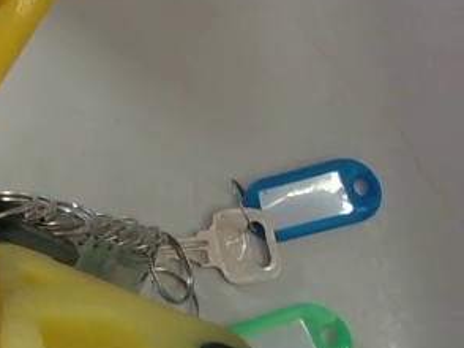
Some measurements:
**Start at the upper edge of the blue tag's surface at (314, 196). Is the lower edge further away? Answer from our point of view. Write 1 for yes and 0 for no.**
0

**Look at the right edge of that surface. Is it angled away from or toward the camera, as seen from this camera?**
Away

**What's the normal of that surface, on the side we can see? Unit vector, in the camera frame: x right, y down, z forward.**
[0.27, -0.23, -0.93]

